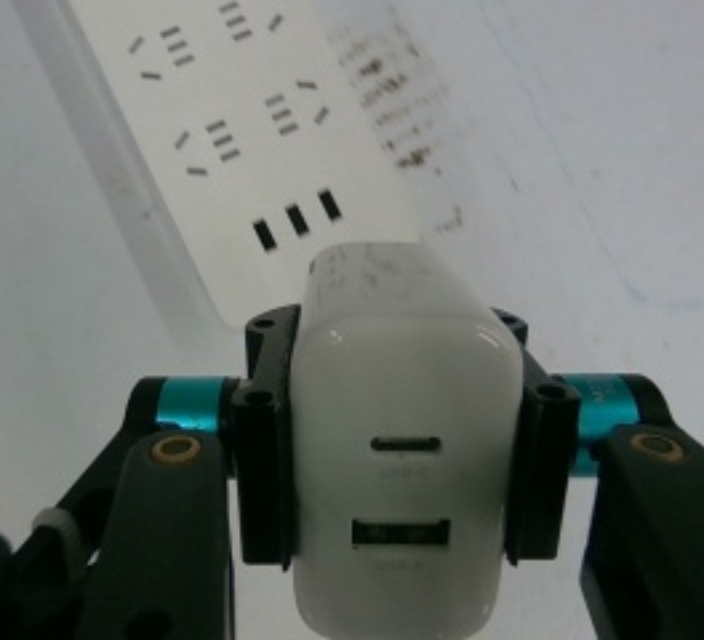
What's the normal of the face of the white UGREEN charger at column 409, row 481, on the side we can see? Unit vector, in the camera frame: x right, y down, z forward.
[0.04, 0.29, -0.96]

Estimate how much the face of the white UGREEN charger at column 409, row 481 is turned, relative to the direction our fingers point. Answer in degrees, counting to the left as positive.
1

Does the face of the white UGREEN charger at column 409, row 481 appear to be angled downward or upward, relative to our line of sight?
Downward

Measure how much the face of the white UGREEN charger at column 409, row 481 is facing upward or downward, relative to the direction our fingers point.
Upward by 1°

